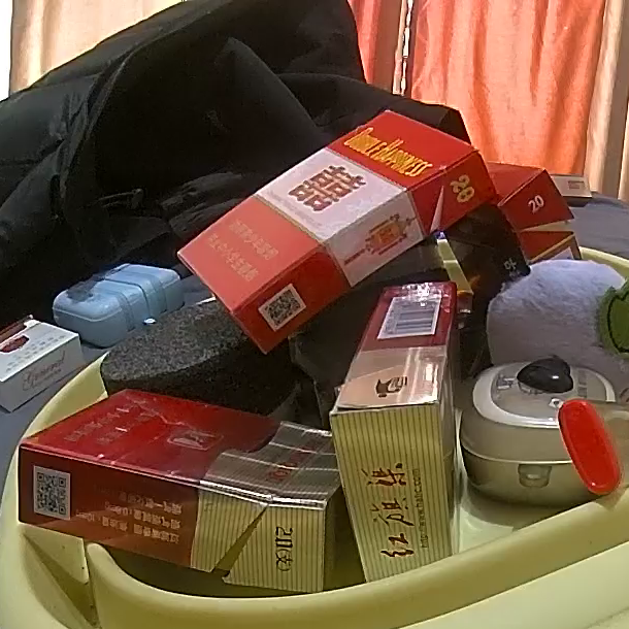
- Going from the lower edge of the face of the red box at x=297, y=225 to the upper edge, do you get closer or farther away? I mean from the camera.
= farther away
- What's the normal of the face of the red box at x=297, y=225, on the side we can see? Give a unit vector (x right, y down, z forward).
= [-0.38, -0.66, -0.65]
